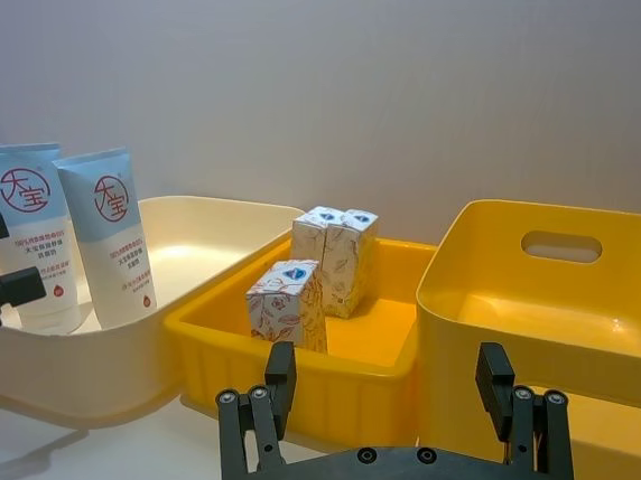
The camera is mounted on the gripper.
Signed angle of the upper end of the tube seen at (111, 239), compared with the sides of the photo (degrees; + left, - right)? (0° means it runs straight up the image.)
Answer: 16
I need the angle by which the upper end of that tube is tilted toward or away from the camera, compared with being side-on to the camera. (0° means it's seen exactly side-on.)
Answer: toward by 12 degrees
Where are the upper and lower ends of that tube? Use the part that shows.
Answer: (87, 152) and (134, 320)
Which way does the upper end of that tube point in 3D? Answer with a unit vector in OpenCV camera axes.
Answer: x=-0.10, y=-0.96, z=-0.27
